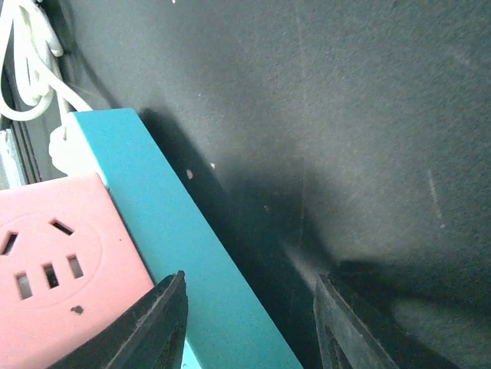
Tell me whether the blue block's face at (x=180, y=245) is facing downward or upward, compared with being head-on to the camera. Upward
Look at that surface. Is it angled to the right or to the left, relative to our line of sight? To the right
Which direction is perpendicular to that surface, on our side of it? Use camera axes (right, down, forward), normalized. (0.34, -0.67, -0.66)
